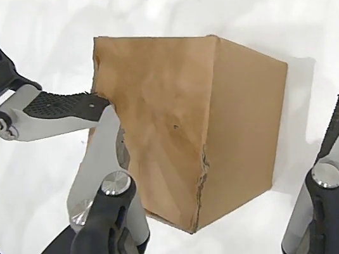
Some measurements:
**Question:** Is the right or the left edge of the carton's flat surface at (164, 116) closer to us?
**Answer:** right

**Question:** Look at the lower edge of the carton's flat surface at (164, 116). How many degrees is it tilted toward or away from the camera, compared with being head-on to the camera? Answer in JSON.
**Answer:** {"direction": "away", "degrees": 7}

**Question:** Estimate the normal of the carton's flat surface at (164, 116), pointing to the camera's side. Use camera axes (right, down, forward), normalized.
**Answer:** (-0.71, 0.11, -0.70)

